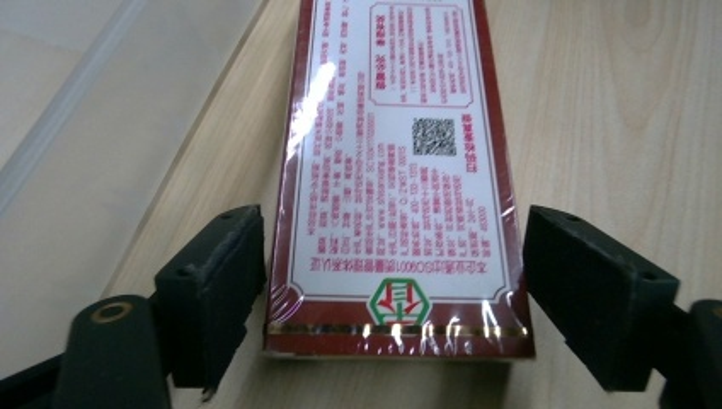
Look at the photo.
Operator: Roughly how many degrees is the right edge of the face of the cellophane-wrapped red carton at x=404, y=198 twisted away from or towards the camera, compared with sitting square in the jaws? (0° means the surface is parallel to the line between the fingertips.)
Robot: Away from the camera by 1°.
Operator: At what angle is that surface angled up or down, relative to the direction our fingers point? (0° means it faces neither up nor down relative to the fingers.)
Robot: Up by 39°.
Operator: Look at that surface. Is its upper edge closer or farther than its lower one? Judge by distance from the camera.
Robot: Farther.
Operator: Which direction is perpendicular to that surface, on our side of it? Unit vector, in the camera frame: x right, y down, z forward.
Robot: (0.02, -0.36, -0.93)
